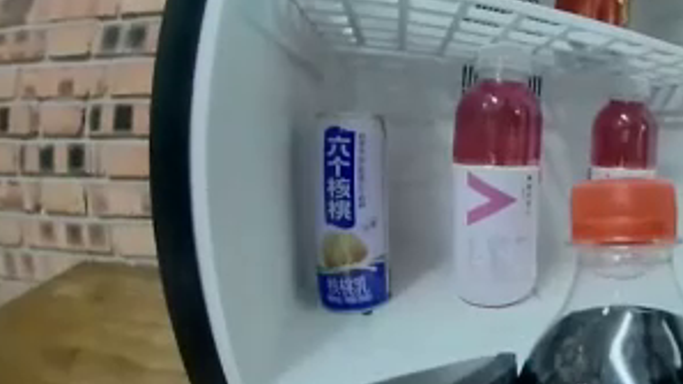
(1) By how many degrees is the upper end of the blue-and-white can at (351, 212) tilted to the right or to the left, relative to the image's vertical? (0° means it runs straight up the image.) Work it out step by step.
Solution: Ends: upper (352, 114); lower (360, 310)
Result: 3 deg to the left
